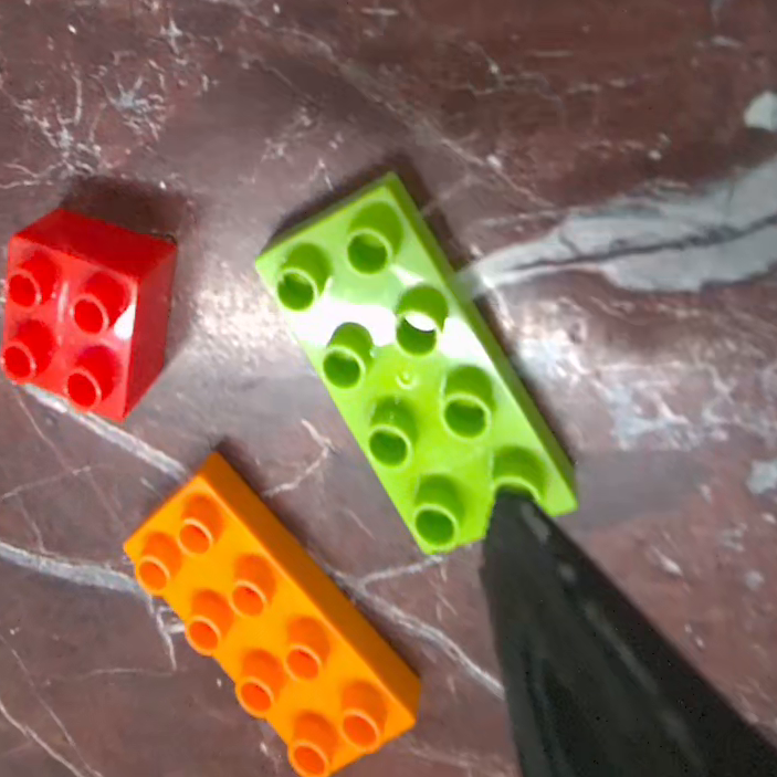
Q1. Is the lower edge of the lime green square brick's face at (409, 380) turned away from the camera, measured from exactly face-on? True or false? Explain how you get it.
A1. Normal (right, down, forward): x=-0.19, y=0.50, z=-0.84
Result: True.

